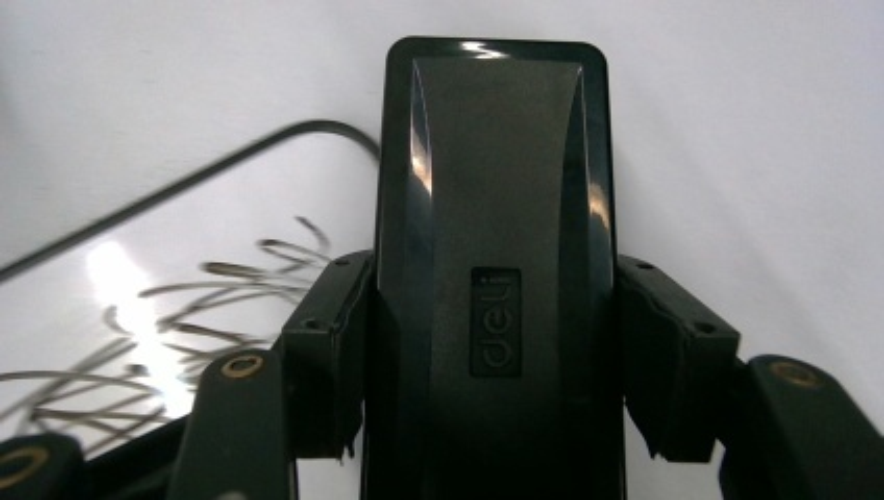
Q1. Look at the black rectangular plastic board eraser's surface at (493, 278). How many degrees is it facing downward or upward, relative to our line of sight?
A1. 5 degrees up

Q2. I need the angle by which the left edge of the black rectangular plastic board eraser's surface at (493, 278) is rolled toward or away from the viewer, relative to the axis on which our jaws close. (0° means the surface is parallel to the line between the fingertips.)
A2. 0 degrees

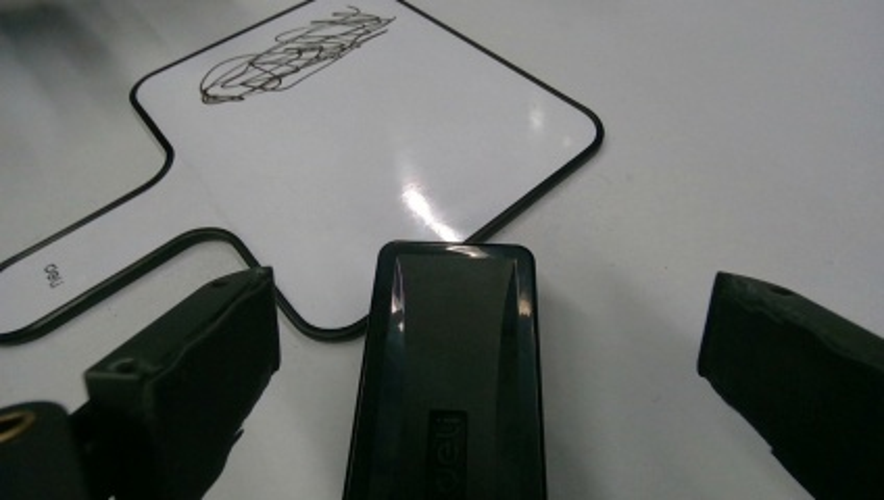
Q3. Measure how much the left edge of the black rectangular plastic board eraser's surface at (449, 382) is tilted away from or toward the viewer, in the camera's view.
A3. 3 degrees away

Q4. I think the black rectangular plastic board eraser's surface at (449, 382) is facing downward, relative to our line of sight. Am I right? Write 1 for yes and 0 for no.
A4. 0

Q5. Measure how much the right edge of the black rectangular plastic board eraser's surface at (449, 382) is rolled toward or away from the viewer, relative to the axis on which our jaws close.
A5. 4 degrees toward

